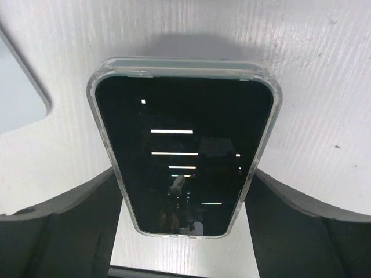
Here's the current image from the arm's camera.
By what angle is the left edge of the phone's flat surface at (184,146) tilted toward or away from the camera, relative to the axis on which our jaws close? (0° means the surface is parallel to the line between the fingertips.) away by 2 degrees
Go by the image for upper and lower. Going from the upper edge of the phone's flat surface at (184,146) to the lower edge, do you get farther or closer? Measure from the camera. farther
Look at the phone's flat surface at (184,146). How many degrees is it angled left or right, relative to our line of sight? left by 3 degrees
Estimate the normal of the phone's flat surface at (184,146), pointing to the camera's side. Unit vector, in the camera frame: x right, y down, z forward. x=-0.03, y=0.66, z=-0.75
